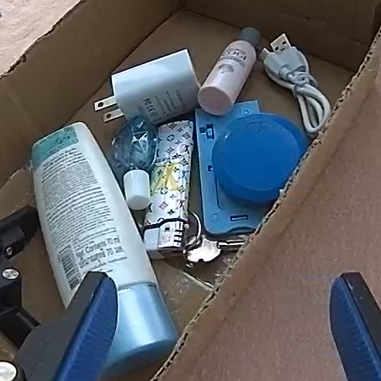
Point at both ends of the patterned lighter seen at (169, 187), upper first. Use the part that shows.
(177, 117) and (162, 258)
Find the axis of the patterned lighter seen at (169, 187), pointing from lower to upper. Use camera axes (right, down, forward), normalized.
[0.07, -0.84, 0.54]
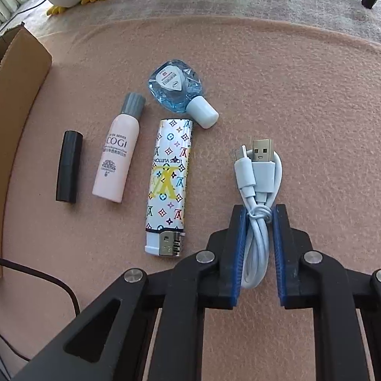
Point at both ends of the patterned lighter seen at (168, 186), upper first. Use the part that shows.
(179, 117) and (162, 256)
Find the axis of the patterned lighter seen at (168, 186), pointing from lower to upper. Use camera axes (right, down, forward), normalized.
[0.11, -0.99, 0.09]
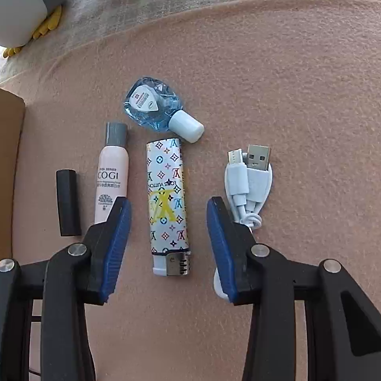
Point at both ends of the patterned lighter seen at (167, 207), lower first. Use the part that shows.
(172, 276) and (163, 138)
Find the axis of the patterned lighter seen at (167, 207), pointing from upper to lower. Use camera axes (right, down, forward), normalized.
[0.07, 1.00, -0.05]
